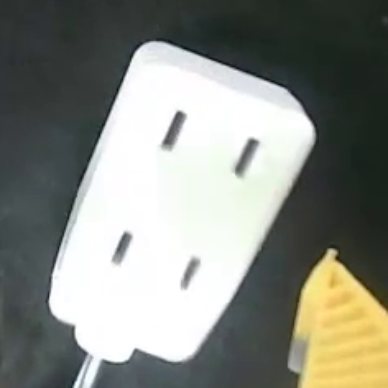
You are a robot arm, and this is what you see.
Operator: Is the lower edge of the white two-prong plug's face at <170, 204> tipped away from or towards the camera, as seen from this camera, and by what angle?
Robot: 21 degrees away
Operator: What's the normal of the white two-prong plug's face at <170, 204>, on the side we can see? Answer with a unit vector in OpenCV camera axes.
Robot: [0.03, 0.34, -0.94]
